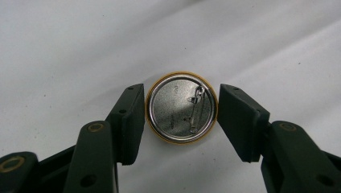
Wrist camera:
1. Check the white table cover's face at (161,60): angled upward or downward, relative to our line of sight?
up
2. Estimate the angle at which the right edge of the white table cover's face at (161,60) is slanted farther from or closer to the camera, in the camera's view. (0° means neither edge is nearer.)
0 degrees
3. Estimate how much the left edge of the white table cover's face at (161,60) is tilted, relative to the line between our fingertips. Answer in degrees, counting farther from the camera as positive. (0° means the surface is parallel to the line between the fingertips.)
-3
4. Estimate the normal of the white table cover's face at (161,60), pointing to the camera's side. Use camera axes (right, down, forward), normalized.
(0.05, -0.10, -0.99)
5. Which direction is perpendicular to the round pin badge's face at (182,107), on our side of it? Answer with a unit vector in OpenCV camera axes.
(0.02, -0.03, -1.00)
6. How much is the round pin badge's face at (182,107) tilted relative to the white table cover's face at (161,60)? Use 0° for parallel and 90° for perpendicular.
5 degrees
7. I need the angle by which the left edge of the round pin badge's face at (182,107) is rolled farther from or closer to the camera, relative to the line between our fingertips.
1 degree closer
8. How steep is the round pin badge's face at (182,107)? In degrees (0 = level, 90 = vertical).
5 degrees
